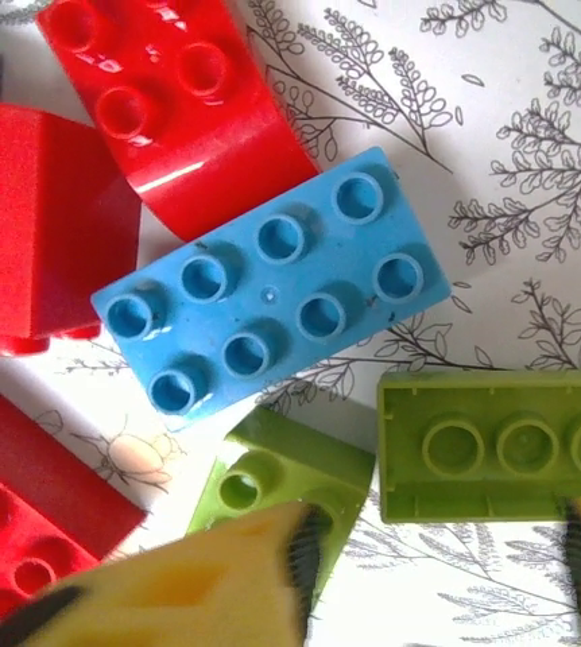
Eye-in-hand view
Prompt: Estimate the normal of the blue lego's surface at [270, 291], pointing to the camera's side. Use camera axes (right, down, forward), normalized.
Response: (-0.25, 0.15, -0.96)

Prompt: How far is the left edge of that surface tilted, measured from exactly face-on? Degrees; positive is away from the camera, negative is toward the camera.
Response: 16

